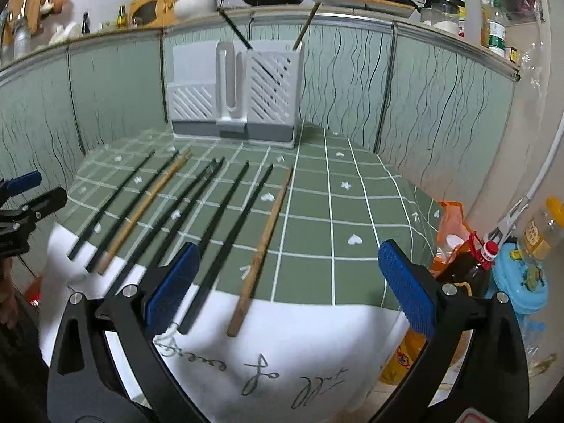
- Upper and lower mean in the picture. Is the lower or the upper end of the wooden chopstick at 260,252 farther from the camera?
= the upper end
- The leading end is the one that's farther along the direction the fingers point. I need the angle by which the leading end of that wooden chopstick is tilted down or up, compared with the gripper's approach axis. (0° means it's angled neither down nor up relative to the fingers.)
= 19° up
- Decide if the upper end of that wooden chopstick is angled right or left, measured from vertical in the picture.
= right
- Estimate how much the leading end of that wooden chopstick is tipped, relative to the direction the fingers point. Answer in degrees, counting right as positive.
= 11
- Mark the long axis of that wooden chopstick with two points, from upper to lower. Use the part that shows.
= 291,167 and 231,337
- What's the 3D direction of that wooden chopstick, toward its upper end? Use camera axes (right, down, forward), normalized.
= [0.21, -0.65, 0.73]
